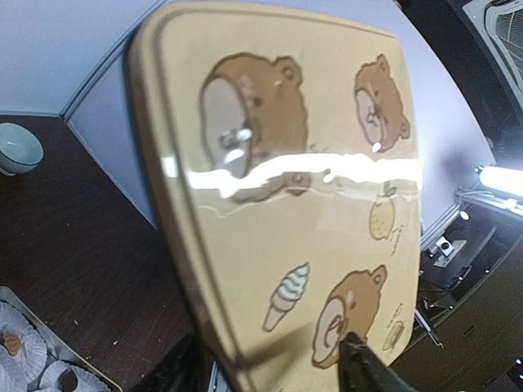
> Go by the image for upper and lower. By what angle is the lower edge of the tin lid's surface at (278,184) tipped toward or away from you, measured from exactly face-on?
5° away
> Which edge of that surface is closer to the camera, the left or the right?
Left
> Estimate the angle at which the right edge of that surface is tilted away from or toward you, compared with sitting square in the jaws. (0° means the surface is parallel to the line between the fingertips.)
37° away
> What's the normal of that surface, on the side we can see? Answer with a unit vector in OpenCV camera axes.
x=0.57, y=0.10, z=-0.81
